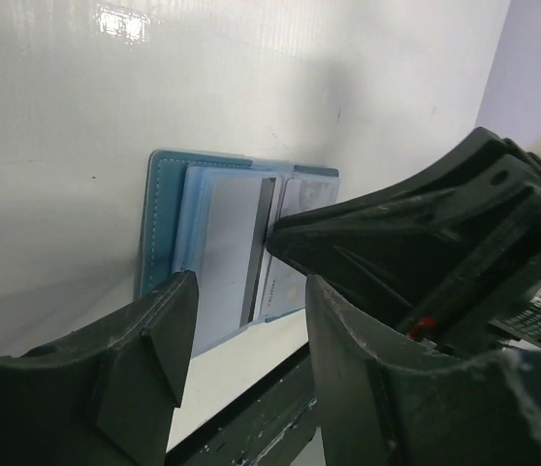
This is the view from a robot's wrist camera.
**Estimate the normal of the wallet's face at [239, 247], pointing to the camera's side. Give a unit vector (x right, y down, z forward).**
(0.79, 0.31, -0.53)

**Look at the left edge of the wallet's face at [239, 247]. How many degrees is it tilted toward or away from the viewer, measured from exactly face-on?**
52 degrees toward

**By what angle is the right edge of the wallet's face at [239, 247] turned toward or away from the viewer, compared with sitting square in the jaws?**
52 degrees away

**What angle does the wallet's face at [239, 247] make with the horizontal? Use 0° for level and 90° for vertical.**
1 degree

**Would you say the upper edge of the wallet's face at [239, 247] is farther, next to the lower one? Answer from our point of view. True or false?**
False

